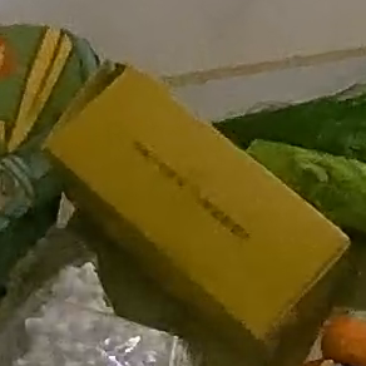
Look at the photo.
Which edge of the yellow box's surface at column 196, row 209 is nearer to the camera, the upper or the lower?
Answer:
Lower
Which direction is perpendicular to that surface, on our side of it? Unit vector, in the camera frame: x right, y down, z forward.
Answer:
x=-0.11, y=-0.43, z=-0.90
